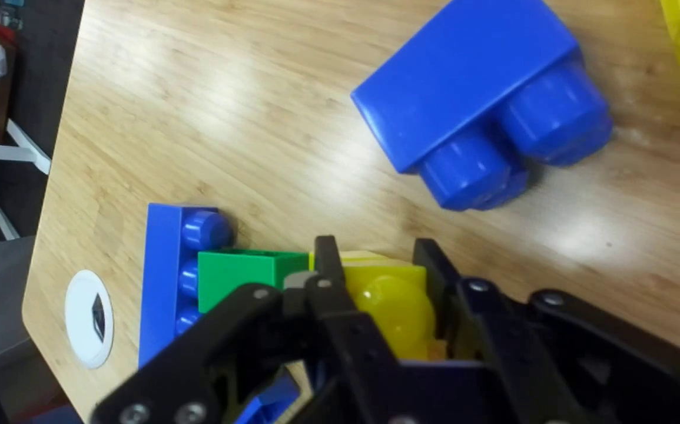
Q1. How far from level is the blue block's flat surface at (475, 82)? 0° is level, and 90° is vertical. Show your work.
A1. Normal (right, down, forward): x=-0.52, y=0.04, z=-0.85
Up: x=-0.55, y=0.02, z=-0.84
Result: 2°

